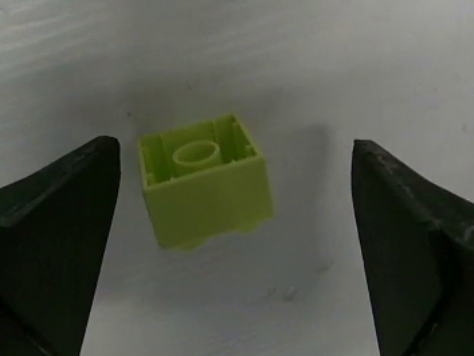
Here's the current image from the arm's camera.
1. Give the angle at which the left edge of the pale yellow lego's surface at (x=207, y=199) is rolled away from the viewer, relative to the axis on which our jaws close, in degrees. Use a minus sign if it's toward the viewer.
-14
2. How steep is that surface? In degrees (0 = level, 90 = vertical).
4°
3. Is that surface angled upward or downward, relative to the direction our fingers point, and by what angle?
35° up
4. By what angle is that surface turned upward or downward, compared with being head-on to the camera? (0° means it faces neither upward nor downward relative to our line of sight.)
27° down
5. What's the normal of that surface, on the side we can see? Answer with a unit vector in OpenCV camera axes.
[0.21, 0.41, -0.89]
